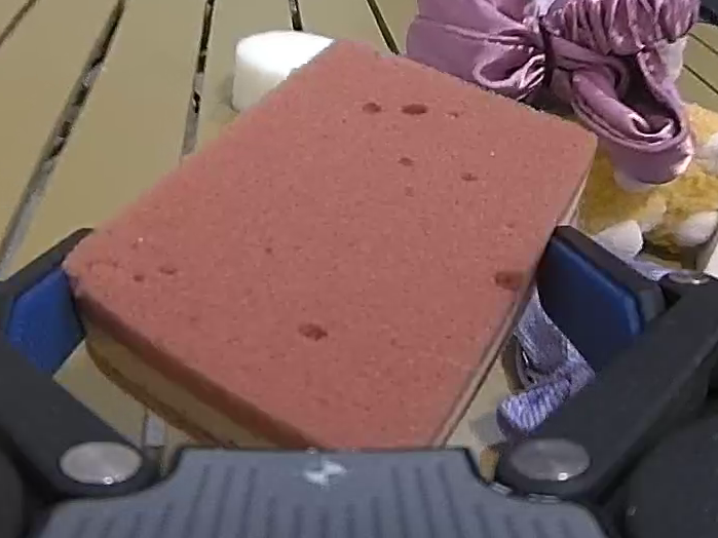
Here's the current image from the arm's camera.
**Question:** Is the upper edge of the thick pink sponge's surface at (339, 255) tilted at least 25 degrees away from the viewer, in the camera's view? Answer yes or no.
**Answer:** Yes

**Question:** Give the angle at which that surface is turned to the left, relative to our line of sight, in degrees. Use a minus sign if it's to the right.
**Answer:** -4

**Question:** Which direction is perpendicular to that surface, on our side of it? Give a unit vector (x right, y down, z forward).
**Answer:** (0.06, -0.68, -0.73)

